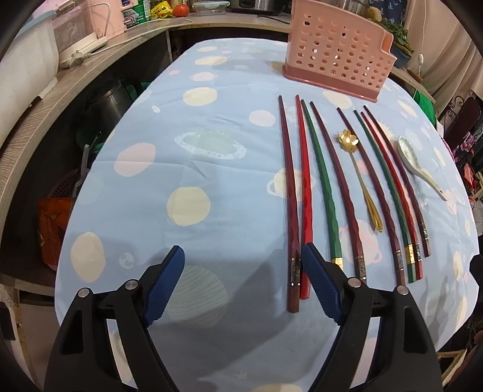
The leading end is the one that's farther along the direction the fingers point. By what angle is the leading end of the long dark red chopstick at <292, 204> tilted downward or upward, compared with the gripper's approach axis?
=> Upward by 47 degrees
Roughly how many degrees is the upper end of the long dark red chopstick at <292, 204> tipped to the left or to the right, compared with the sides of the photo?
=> To the left by 3 degrees
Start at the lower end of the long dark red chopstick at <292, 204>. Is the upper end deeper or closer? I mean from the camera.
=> Deeper
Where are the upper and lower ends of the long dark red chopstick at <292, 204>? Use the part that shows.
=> <279, 95> and <292, 312>
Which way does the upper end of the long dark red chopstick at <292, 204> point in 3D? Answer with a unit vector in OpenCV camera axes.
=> x=0.06, y=-0.89, z=0.45
